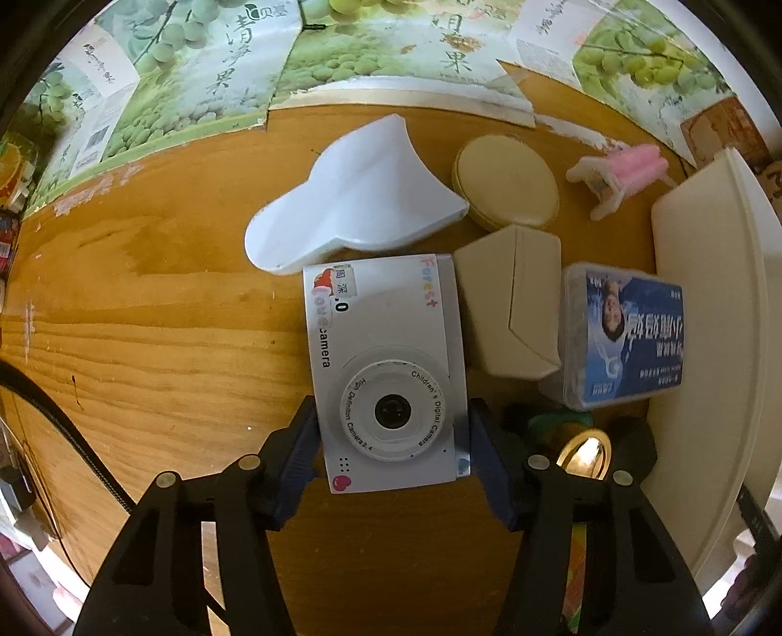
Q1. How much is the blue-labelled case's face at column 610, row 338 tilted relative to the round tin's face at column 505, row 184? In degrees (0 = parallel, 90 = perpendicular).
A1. 1 degree

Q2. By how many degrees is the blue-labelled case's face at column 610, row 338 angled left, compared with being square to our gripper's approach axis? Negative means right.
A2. -1

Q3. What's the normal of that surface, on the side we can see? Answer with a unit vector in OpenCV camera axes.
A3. [0.03, -0.05, -1.00]

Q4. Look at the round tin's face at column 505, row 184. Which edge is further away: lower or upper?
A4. the upper edge

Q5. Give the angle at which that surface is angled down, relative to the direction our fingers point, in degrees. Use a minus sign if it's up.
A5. -18

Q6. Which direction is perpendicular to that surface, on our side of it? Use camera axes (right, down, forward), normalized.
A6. [0.04, -0.07, -1.00]

